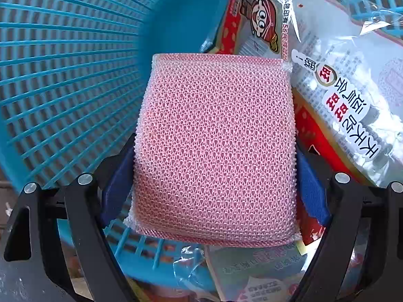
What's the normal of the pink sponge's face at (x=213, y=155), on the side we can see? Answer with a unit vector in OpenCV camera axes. (-0.13, -0.09, -0.99)
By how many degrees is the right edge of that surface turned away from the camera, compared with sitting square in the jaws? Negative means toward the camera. -4
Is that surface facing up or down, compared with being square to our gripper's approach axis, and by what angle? Up by 38 degrees.
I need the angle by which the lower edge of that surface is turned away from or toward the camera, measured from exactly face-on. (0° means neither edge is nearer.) Toward by 4 degrees.
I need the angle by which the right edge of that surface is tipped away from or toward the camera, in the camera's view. Toward by 4 degrees.
